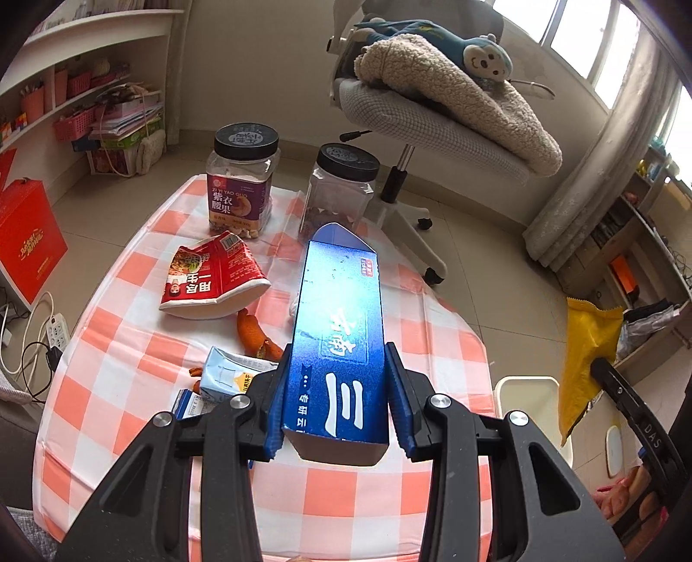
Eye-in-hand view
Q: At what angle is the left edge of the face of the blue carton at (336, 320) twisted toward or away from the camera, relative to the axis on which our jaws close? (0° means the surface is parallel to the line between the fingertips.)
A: Toward by 10°.
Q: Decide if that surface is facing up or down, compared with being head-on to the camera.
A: Up.
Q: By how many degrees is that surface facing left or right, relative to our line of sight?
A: Right by 12°.
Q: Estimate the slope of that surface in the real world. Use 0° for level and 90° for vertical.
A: 4°.
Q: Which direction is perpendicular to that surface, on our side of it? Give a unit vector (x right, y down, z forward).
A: [0.20, -0.63, -0.75]
